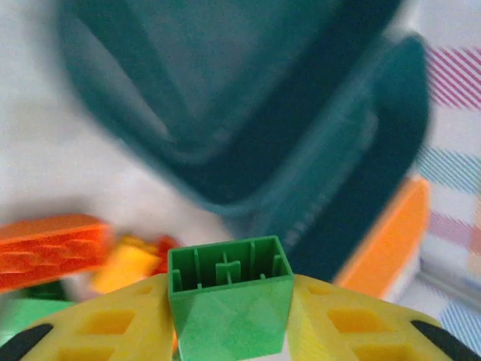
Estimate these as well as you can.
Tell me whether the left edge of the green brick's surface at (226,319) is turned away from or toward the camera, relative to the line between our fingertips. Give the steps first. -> Normal (right, down, forward): [0.20, 0.48, -0.85]
Line between the fingertips: [1.00, -0.01, 0.04]
Result: toward
